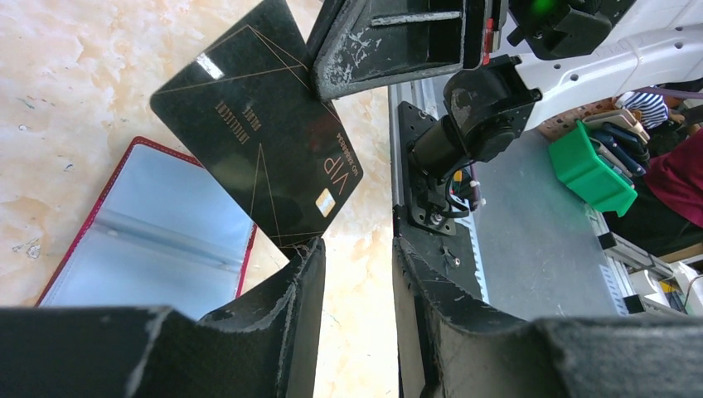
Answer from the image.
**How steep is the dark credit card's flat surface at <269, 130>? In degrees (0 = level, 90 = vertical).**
41 degrees

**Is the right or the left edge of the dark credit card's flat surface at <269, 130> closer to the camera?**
left

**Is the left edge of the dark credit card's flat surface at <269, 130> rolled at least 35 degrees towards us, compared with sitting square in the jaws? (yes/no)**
yes

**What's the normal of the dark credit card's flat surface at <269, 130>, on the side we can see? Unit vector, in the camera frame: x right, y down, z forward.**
(0.77, 0.19, -0.61)

